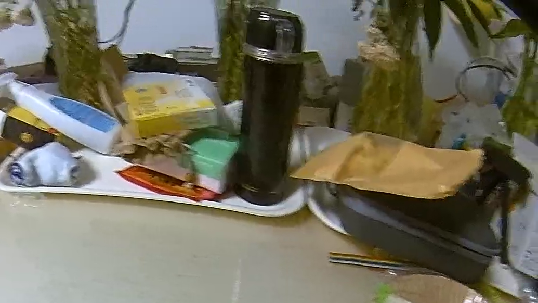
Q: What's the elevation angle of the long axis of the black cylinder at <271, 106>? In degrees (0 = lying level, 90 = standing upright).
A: 88 degrees
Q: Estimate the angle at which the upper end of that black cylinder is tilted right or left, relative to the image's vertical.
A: 7 degrees right
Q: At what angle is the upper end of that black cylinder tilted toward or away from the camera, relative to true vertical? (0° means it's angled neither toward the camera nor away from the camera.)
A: 1 degree toward the camera
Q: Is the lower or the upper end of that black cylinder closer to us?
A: the upper end
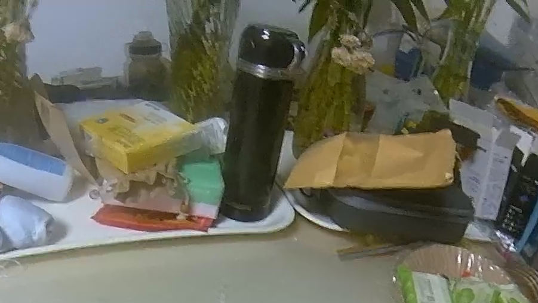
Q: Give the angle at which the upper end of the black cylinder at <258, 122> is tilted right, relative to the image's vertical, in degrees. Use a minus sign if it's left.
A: 9
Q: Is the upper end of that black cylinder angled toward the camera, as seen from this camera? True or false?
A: true
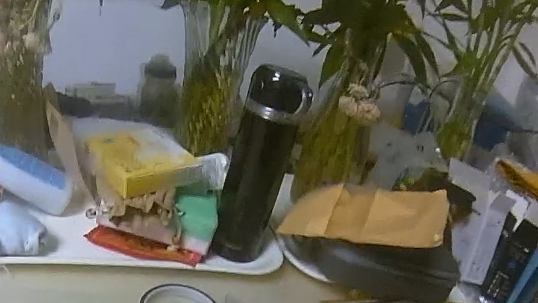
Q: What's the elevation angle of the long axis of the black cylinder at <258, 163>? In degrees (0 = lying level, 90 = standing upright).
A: 87 degrees
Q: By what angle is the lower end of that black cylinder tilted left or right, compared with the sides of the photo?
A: 13 degrees left
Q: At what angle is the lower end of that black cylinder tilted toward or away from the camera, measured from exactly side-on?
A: 23 degrees away from the camera
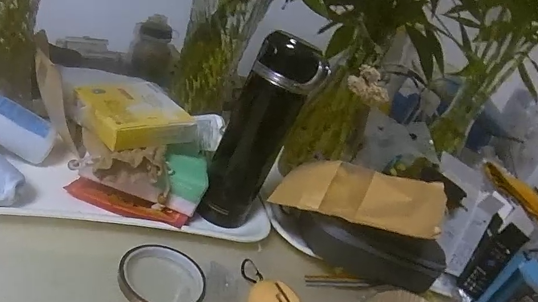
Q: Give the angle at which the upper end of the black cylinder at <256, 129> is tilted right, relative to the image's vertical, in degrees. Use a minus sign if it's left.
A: 26
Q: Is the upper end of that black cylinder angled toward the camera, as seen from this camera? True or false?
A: true
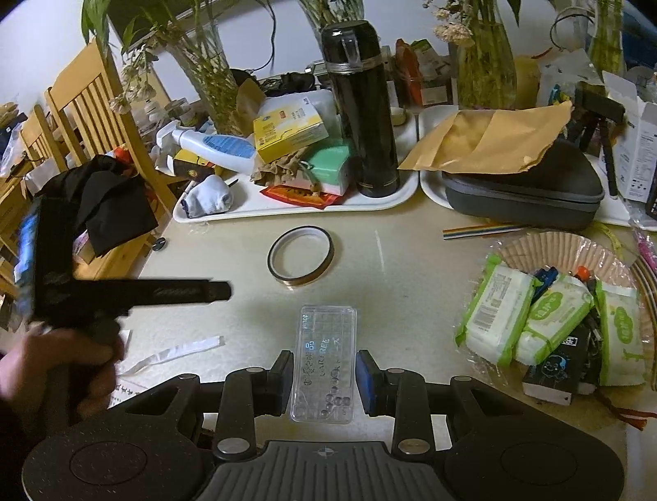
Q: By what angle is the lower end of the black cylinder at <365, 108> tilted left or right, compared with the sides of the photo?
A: 10 degrees right
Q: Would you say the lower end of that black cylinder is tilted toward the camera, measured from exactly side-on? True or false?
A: false
